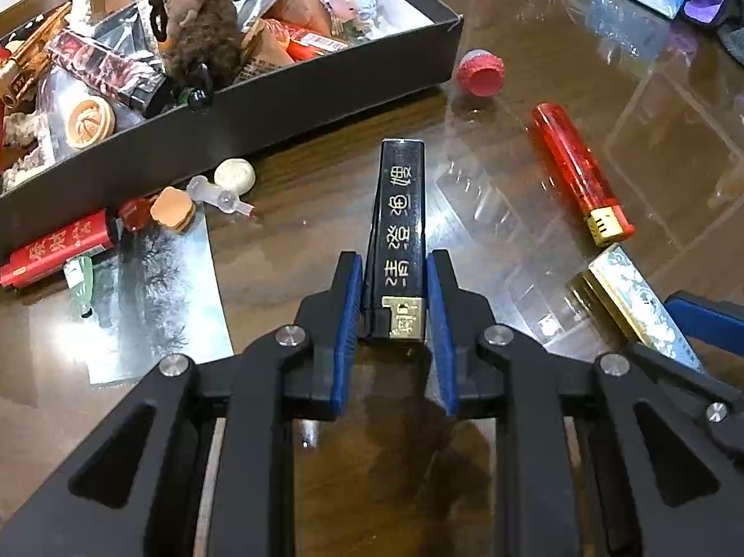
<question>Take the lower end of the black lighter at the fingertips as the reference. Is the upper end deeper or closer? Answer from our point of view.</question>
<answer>deeper</answer>
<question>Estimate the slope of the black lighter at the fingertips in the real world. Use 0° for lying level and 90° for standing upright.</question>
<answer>2 degrees</answer>
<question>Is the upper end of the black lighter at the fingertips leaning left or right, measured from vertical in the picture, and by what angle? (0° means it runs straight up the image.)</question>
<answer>4 degrees right</answer>
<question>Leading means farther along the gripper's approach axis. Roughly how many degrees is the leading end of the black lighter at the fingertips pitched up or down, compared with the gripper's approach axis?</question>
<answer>38 degrees up</answer>
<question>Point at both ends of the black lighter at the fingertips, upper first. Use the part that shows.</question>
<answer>(403,139) and (390,341)</answer>
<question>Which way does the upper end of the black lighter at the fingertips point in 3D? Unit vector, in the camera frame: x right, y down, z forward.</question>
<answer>(0.09, -0.94, 0.32)</answer>
